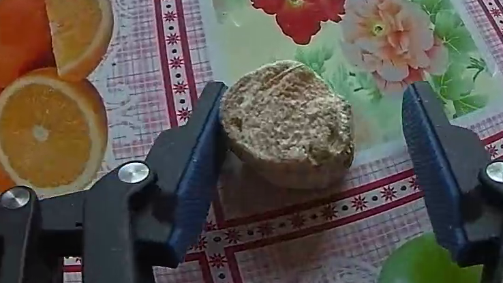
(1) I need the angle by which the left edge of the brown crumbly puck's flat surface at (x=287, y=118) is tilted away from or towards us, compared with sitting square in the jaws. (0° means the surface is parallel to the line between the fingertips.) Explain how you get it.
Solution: Normal (right, down, forward): [-0.09, -0.23, -0.97]
Line between the fingertips: [0.99, 0.03, -0.14]
Result: Towards by 2 degrees
